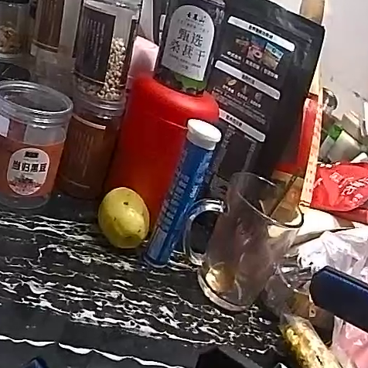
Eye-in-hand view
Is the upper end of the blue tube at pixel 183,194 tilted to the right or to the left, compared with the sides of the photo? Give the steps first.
Ends: upper 208,121; lower 153,265
Result: to the right
